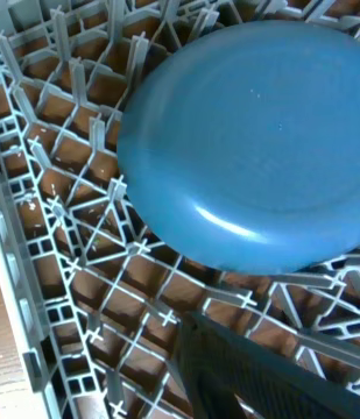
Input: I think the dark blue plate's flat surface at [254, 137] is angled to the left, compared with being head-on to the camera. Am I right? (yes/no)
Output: No.
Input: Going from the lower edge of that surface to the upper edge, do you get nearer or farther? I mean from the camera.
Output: Farther.
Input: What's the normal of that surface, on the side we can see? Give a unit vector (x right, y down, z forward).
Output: [0.16, -0.12, -0.98]
